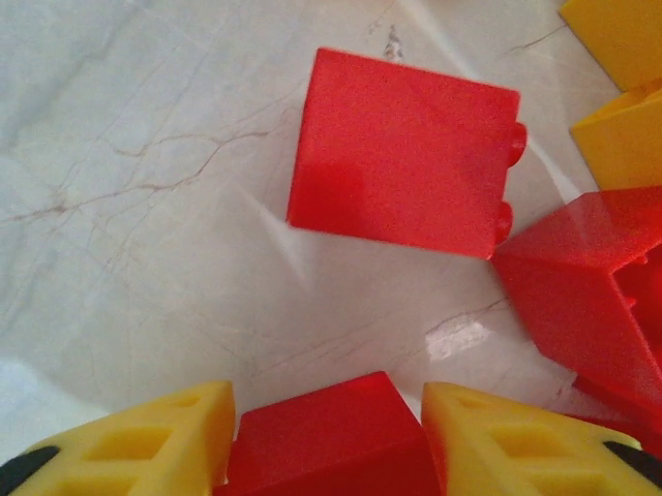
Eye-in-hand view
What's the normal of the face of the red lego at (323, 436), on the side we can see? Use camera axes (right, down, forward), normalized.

x=-0.21, y=-0.96, z=-0.19

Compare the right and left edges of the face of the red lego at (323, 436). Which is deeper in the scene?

Left.

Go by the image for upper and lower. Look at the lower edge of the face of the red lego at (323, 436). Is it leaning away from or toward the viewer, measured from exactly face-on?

Toward.

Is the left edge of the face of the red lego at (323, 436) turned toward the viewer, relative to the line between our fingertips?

No.

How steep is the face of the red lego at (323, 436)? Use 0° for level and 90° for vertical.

84°.

